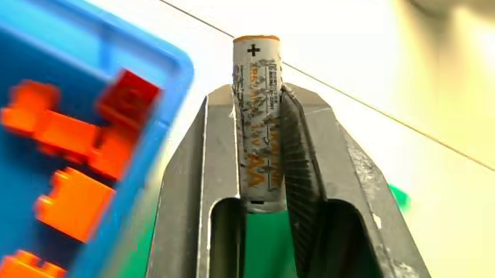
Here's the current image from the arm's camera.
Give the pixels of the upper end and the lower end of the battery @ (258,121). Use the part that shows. (256,35) and (261,211)
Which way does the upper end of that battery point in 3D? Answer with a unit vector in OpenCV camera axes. [-0.01, -1.00, 0.08]
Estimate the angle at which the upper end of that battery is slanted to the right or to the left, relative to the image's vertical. to the left by 2 degrees
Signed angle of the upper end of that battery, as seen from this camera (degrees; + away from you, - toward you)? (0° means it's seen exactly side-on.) 8
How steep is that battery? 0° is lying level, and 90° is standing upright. 14 degrees
